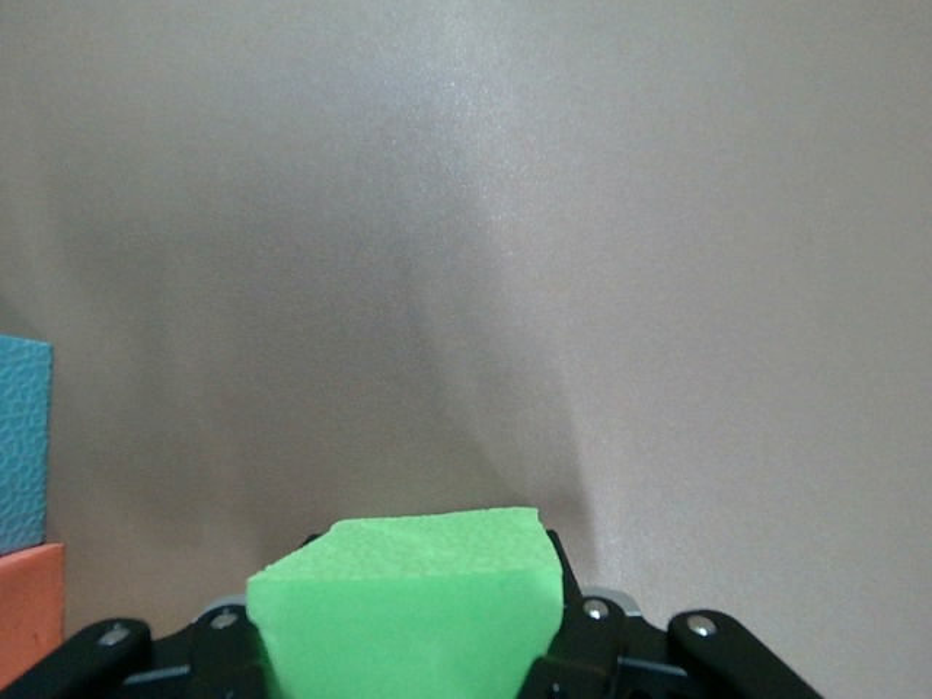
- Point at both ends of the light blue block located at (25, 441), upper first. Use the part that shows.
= (27, 335) and (24, 550)
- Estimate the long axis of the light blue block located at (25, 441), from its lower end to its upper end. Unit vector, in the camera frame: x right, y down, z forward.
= x=-0.06, y=-0.99, z=0.10
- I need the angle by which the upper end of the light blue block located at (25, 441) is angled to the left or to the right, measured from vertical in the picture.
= 1° right
